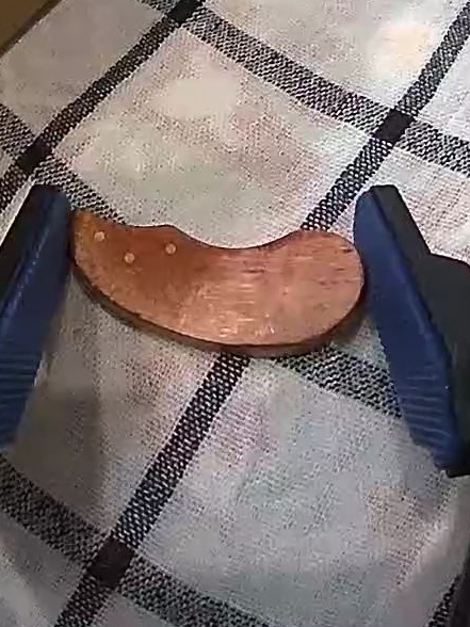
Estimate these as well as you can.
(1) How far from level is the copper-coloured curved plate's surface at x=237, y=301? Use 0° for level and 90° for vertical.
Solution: 10°.
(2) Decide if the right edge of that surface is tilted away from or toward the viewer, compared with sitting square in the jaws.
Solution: Toward.
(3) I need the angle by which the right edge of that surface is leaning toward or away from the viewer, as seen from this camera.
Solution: 7° toward.
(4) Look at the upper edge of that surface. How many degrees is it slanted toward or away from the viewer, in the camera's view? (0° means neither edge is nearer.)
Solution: 6° away.
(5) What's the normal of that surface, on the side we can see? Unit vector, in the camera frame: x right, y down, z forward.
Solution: x=-0.12, y=-0.09, z=-0.99
